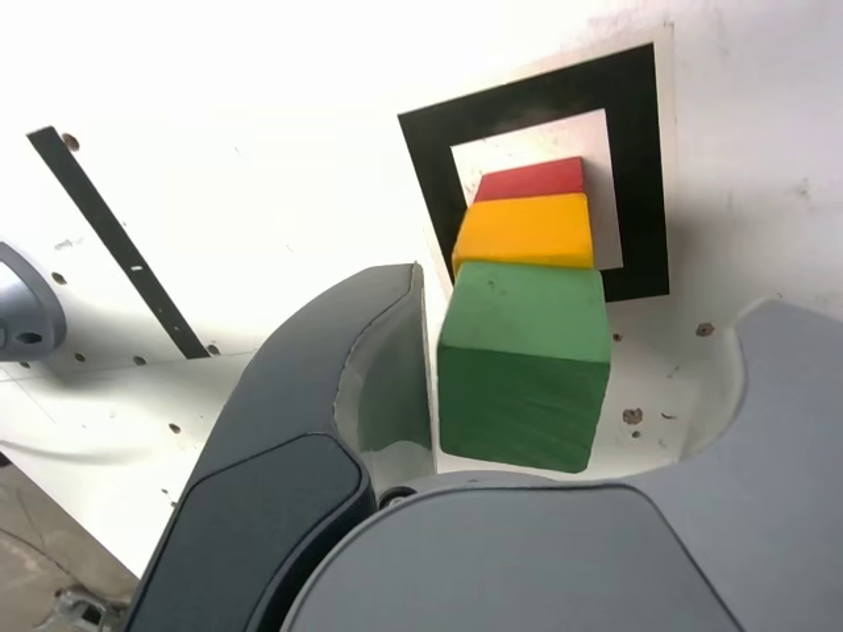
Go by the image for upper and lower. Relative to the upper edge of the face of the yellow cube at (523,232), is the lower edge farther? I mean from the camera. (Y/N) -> N
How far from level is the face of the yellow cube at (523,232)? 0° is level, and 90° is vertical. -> 89°.
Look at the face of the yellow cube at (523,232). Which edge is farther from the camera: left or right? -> The left edge.
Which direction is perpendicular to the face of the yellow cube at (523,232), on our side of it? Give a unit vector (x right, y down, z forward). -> x=-0.19, y=-0.80, z=-0.56
